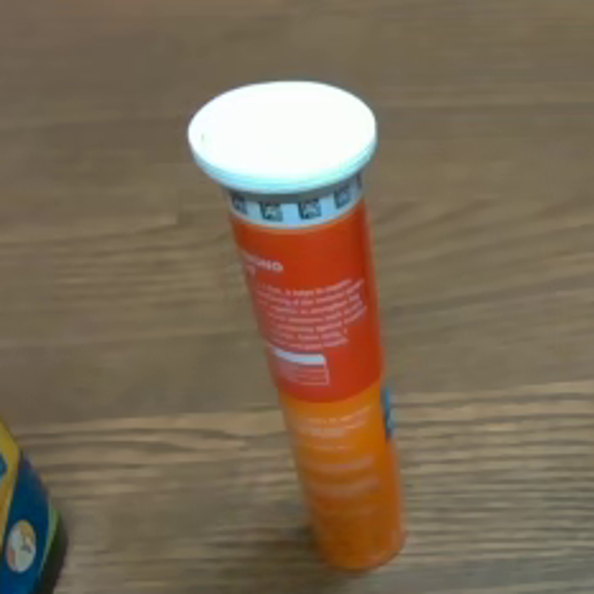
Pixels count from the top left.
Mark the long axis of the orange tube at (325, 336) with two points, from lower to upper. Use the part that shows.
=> (375, 566) and (271, 84)
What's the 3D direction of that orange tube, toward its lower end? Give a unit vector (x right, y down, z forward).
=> [0.16, 0.77, 0.62]
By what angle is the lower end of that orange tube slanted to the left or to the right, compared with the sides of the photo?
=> 12 deg to the right
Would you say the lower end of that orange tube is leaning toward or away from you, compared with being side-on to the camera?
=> away from me
